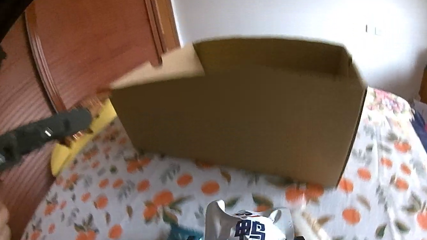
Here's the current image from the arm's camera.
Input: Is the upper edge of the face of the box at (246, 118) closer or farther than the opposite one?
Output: closer
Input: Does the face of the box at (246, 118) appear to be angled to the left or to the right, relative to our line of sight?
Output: left
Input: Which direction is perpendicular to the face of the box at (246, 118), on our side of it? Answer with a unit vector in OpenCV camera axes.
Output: (-0.44, 0.55, -0.71)
